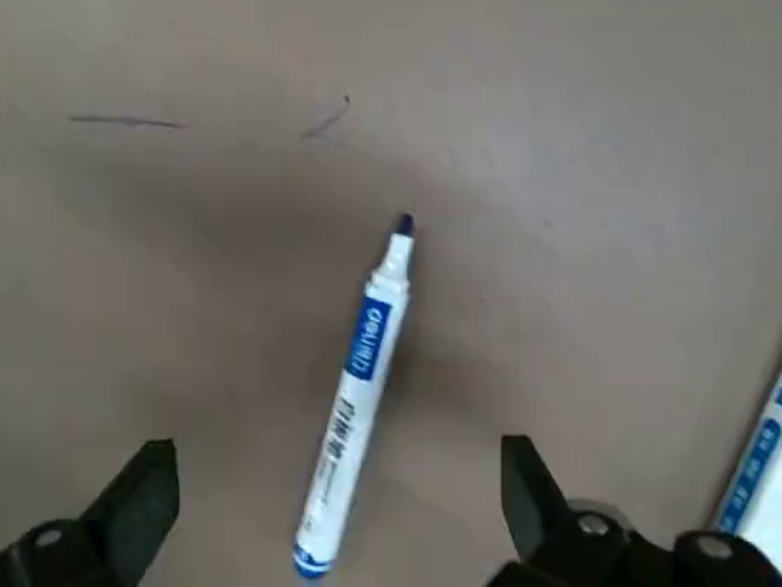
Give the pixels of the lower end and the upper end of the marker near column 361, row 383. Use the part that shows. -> column 307, row 577 and column 408, row 214
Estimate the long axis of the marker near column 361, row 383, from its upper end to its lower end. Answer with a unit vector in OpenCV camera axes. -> [-0.26, 0.95, 0.18]
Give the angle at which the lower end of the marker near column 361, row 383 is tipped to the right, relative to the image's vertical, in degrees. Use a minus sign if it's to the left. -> -15
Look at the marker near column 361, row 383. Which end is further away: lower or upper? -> lower
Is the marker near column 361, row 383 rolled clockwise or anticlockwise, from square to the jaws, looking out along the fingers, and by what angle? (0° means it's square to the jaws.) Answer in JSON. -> {"direction": "clockwise", "degrees": 16}
